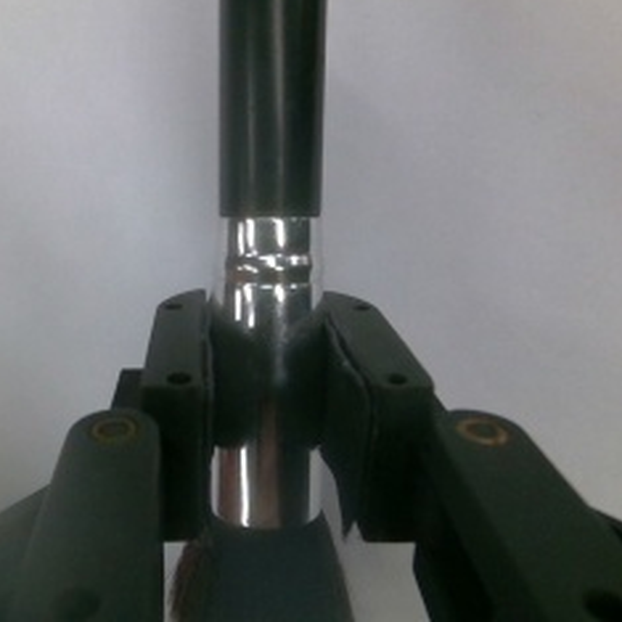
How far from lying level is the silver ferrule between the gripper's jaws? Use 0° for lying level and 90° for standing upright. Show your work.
Ends: upper (274, 217); lower (263, 527)
Axis, lower to upper (right, down, forward): [0.05, -0.98, -0.19]
Up: [0.09, -0.02, -1.00]
Result: 12 degrees

